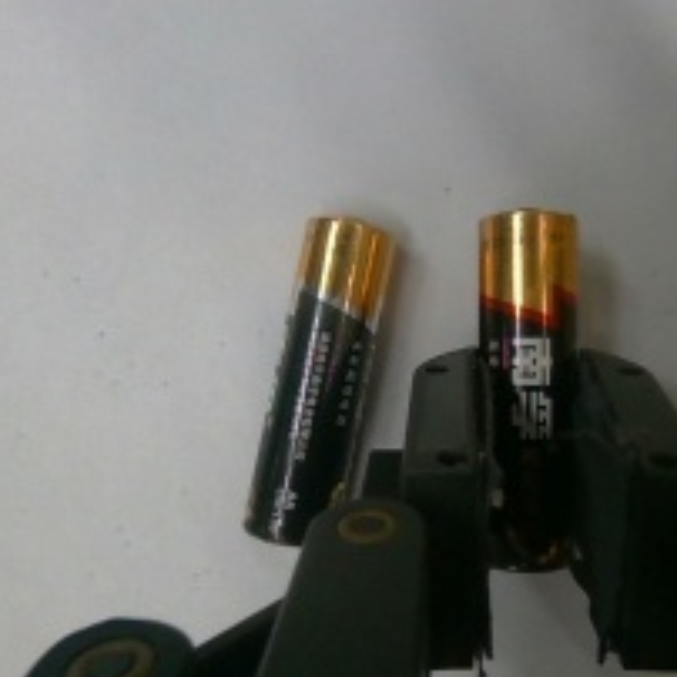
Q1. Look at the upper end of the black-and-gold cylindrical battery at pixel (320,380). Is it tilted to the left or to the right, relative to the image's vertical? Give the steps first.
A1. Ends: upper (356,219); lower (284,543)
Result: right

